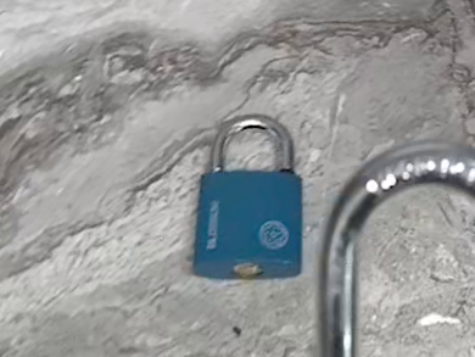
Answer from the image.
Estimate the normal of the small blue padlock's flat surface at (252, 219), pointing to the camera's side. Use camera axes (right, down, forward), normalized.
[-0.03, -0.53, -0.85]
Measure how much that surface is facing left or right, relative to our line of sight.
1 deg left.
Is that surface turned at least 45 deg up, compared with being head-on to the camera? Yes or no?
No.
